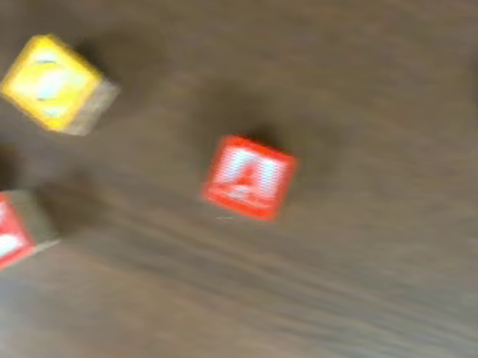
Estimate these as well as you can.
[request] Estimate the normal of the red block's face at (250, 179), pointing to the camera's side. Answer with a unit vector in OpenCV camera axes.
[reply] (-0.03, 0.01, -1.00)
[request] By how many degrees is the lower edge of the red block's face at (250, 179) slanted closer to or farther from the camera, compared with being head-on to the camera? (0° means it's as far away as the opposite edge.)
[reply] 0 degrees.
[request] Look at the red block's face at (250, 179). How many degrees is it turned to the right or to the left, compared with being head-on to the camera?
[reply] Left by 1 degree.
